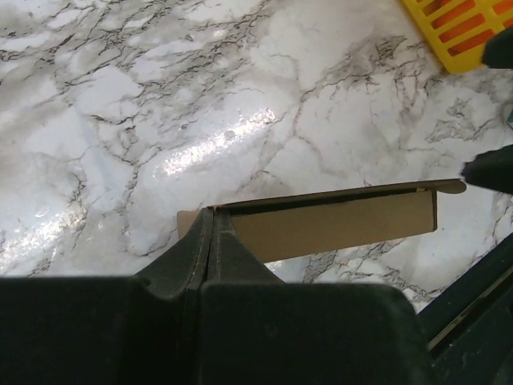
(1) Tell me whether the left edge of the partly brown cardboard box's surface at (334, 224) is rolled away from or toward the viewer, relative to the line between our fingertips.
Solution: toward
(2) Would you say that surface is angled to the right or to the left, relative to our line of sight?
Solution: right
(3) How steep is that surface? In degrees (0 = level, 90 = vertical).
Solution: 9 deg
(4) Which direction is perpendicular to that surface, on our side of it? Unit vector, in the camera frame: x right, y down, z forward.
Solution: x=0.37, y=0.03, z=-0.93
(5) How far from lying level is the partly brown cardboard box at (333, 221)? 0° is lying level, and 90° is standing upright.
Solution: 0 deg
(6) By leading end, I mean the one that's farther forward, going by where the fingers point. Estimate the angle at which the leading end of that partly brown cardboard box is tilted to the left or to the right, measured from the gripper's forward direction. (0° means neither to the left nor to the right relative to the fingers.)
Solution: 74 deg right
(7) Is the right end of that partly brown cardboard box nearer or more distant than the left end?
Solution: more distant
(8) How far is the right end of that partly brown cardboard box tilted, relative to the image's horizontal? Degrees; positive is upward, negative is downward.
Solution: 9
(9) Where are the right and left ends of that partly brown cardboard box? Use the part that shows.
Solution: (468, 198) and (217, 240)
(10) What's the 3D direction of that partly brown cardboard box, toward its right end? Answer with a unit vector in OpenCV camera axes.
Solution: x=0.92, y=-0.12, z=0.37
